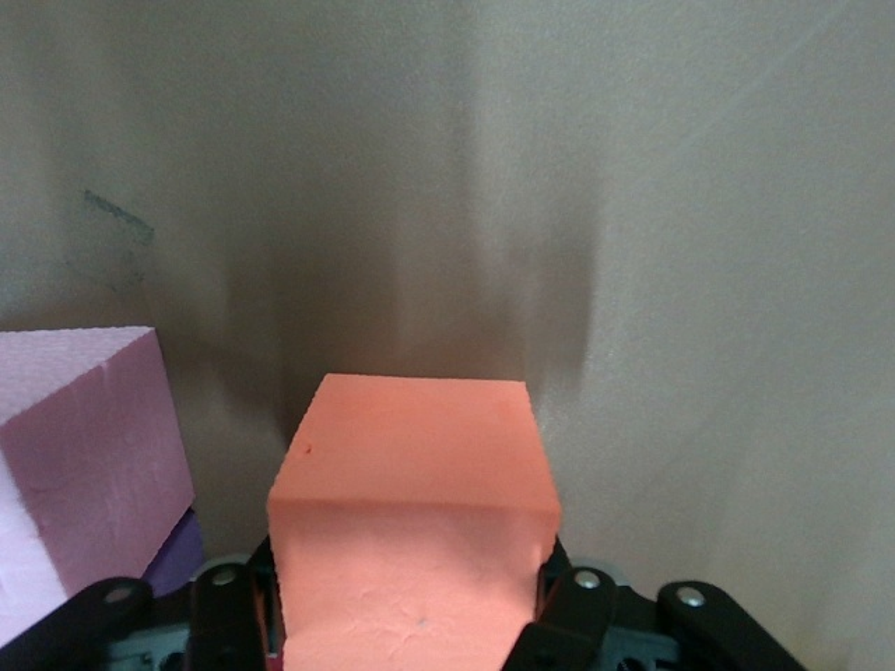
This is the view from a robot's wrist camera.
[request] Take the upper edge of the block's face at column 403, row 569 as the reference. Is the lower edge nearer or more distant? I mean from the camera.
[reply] More distant.
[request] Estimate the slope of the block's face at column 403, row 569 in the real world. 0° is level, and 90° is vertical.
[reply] 2 degrees.
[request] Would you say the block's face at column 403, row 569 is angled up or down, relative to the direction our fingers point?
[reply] Down.
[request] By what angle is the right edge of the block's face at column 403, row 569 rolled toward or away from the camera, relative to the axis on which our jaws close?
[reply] 1 degree away.
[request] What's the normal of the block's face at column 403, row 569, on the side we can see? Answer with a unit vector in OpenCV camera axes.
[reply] x=0.02, y=0.35, z=-0.94
